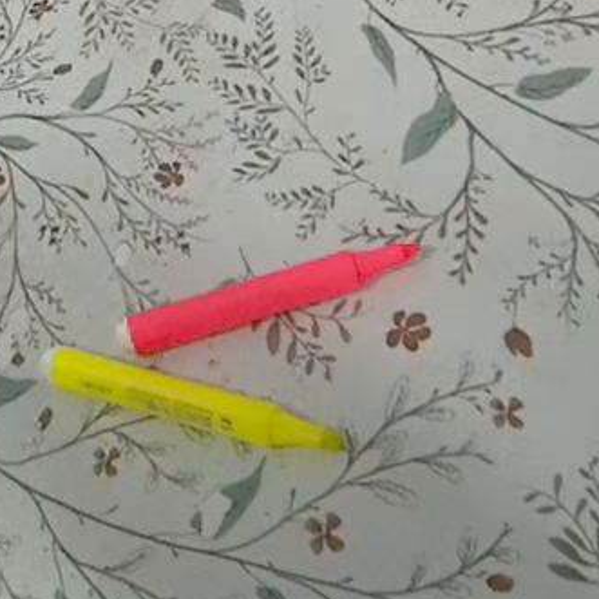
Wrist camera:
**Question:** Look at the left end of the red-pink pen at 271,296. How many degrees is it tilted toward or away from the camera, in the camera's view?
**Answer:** 0°

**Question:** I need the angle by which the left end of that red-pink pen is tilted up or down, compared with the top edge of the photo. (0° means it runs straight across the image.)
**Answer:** down by 17°

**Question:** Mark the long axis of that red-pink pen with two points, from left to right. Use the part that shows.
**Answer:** 128,340 and 419,250

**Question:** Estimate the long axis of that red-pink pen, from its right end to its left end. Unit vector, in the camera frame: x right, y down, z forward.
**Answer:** x=-0.96, y=0.29, z=-0.02

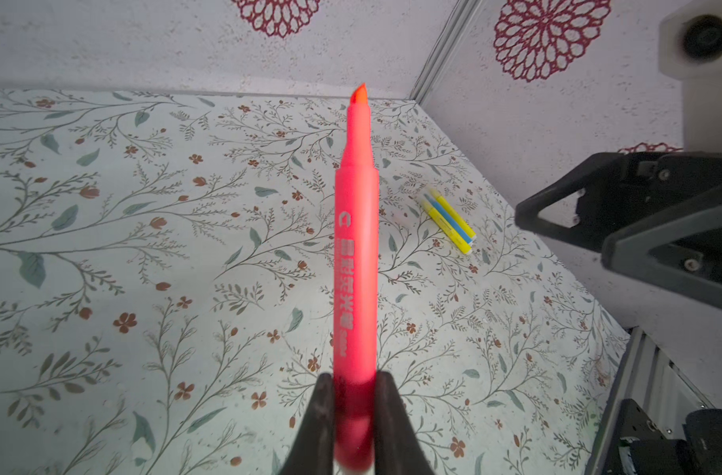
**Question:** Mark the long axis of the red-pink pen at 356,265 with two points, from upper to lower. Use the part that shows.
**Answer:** 357,84 and 353,474

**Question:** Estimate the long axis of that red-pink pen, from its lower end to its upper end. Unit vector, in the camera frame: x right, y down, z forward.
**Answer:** x=0.01, y=-1.00, z=0.01

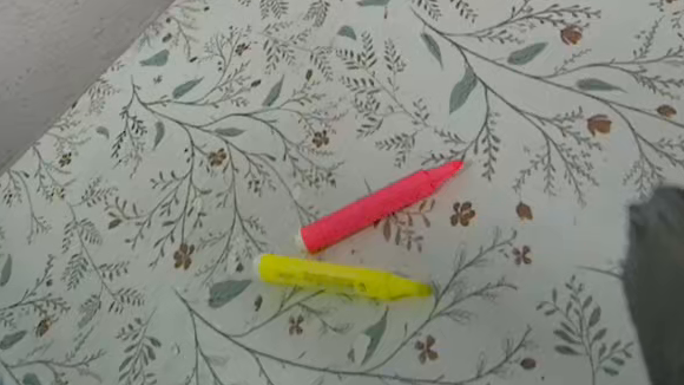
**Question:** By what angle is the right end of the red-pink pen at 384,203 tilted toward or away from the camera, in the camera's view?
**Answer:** toward by 3°

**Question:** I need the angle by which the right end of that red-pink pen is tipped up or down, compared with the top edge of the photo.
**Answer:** up by 26°

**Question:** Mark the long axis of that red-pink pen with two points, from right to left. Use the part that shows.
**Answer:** 463,164 and 303,242

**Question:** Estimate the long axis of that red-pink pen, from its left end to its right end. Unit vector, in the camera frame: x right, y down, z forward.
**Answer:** x=0.91, y=-0.39, z=-0.09

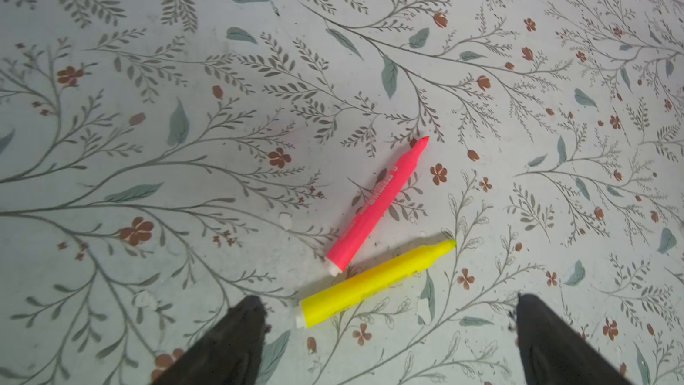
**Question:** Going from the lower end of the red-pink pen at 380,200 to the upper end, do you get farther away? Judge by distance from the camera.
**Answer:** yes

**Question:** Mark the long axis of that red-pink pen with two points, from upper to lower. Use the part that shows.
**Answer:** 427,136 and 329,271

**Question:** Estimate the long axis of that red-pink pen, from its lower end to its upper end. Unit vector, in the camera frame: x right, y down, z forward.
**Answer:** x=0.63, y=-0.75, z=0.21

